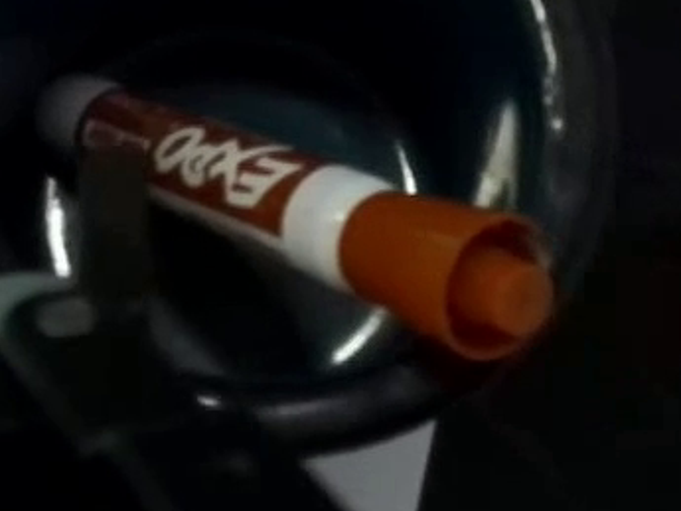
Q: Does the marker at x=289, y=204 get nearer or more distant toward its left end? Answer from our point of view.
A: more distant
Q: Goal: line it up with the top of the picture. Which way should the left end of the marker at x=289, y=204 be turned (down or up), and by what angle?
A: turn it down by 26°
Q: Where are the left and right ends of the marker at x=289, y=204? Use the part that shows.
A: x=45, y=88 and x=546, y=327
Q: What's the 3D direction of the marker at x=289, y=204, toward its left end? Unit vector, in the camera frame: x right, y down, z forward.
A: x=-0.62, y=-0.31, z=0.72
